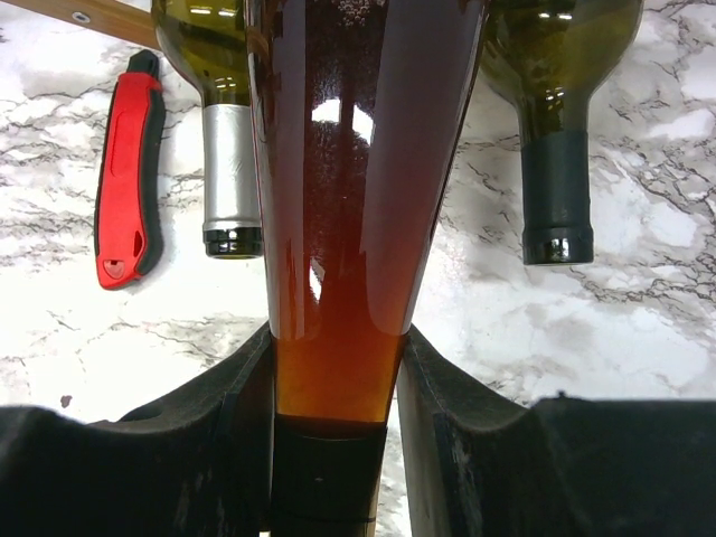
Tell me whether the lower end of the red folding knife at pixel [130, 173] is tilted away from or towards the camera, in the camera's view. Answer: Towards
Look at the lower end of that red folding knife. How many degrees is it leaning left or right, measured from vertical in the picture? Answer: Left by 3°
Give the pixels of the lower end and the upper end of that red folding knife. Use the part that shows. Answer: [124, 290] and [138, 47]
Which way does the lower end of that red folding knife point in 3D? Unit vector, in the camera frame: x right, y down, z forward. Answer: x=-0.02, y=1.00, z=-0.08
